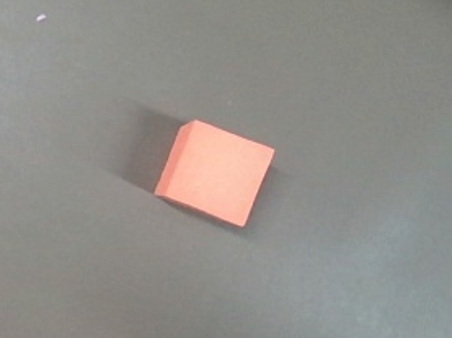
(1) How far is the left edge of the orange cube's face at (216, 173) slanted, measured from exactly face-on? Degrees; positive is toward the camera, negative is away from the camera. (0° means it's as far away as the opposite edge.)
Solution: 13
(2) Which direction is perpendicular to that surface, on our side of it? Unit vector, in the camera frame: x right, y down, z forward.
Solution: x=0.24, y=-0.01, z=-0.97
